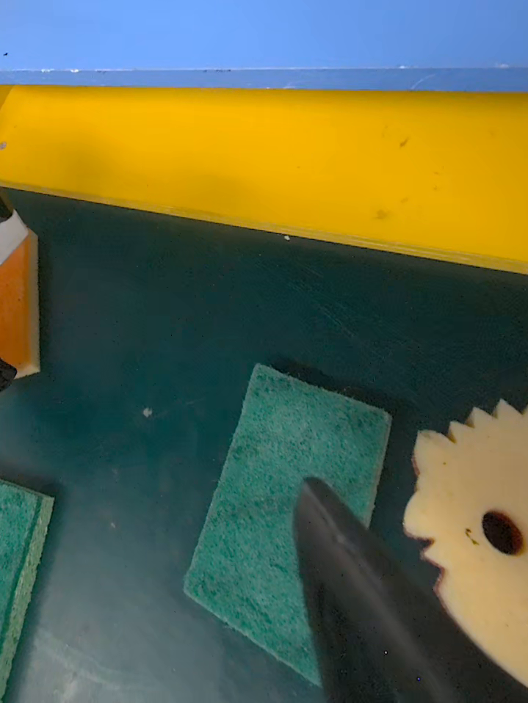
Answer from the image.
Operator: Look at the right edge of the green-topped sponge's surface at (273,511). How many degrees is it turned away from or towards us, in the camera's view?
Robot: Towards by 8 degrees
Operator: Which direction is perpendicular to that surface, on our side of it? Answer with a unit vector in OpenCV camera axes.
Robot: [-0.15, -0.33, -0.93]
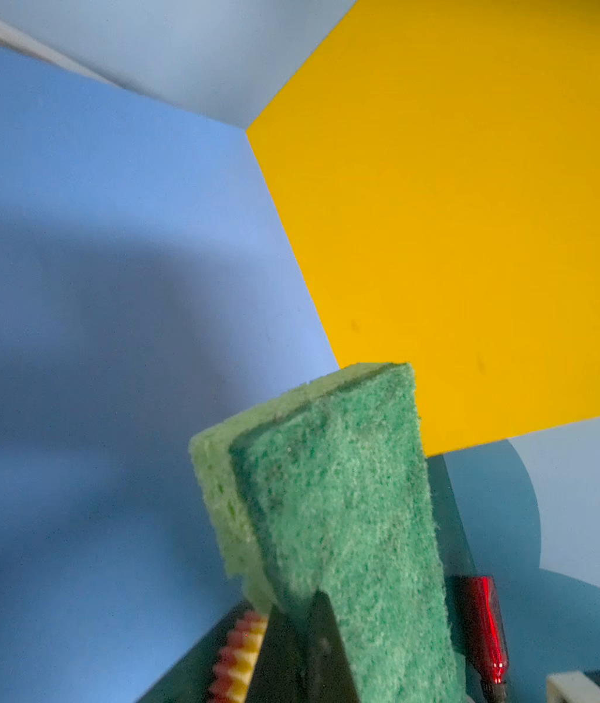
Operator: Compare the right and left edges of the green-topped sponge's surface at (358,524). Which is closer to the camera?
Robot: Left
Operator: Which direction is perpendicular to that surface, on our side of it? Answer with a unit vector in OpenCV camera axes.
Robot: [0.72, -0.12, -0.68]
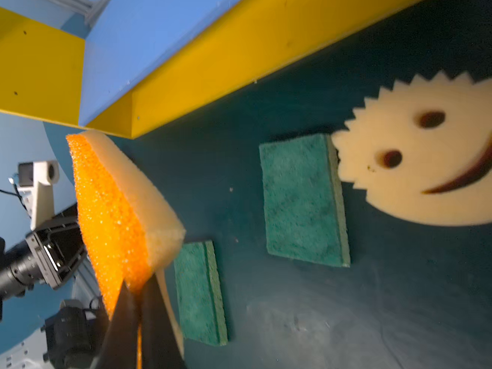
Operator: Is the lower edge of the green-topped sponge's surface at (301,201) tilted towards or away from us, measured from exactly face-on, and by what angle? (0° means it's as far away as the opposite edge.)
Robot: Towards by 2 degrees
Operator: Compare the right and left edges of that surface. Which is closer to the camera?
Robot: Right
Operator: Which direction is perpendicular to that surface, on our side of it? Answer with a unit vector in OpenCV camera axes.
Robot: [-0.59, -0.06, -0.80]
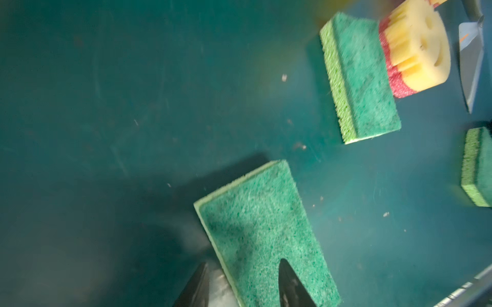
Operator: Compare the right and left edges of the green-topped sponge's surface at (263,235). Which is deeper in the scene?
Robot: Right
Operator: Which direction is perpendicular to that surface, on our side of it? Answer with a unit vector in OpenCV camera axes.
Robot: [0.40, -0.17, -0.90]
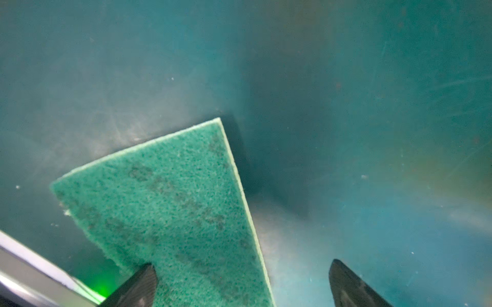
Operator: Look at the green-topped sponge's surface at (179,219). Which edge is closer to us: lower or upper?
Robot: Upper
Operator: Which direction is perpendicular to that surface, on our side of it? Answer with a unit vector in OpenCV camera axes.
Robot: [0.19, 0.17, -0.97]
